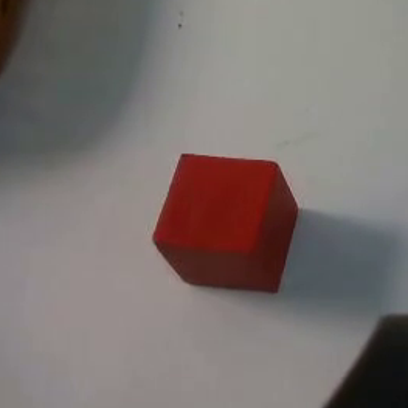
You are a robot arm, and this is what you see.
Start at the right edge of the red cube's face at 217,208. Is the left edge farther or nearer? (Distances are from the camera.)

Farther

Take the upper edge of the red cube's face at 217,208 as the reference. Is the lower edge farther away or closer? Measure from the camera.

Closer

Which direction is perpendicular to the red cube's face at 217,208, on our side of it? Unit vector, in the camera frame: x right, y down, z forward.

(-0.28, -0.48, -0.83)

